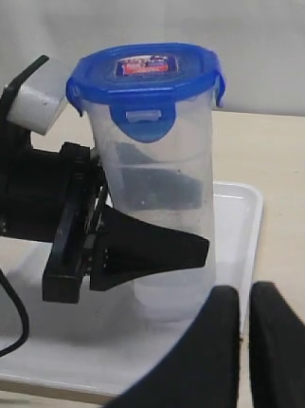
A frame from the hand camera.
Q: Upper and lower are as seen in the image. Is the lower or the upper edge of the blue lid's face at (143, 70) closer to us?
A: the lower edge
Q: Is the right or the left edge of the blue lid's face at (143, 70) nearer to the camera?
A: the right edge
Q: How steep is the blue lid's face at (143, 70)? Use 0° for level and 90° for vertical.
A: 3°
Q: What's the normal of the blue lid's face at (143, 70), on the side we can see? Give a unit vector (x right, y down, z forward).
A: x=-0.12, y=-0.81, z=-0.57
